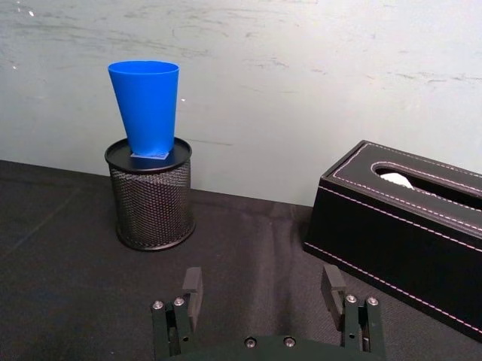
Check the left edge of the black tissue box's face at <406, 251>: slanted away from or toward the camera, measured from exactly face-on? away
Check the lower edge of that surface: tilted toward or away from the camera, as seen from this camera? away
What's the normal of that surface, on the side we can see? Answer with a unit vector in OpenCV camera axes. x=-0.60, y=0.42, z=-0.68
